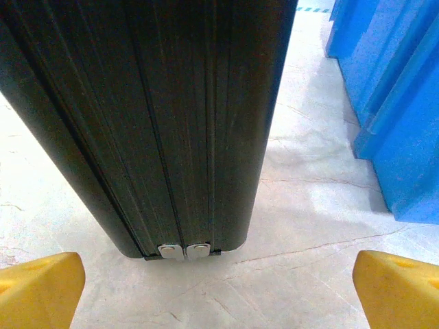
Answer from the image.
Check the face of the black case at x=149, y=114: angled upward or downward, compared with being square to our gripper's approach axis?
down
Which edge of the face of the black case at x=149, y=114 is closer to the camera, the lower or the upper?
upper
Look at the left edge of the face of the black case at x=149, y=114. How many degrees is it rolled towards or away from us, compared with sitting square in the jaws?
5 deg towards
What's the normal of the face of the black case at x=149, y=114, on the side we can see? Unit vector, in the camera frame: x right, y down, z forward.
(0.11, 0.71, -0.69)
